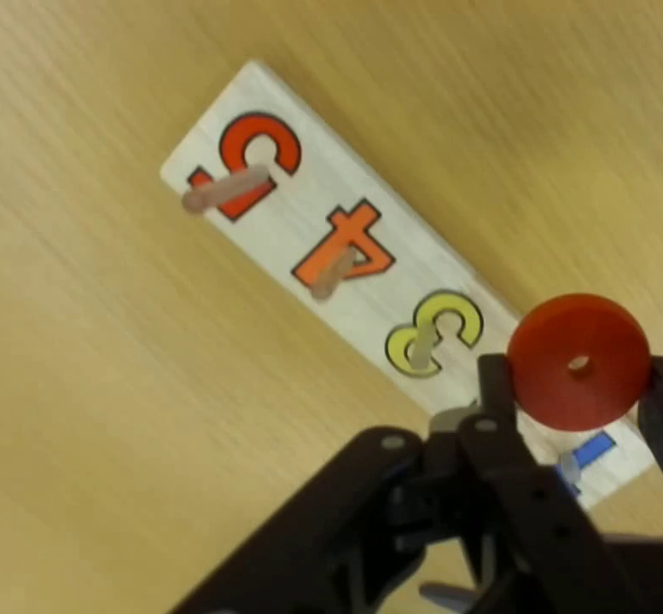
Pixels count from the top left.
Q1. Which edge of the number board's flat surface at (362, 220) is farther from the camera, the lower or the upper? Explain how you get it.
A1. Normal (right, down, forward): (-0.23, 0.38, -0.90)
Result: lower

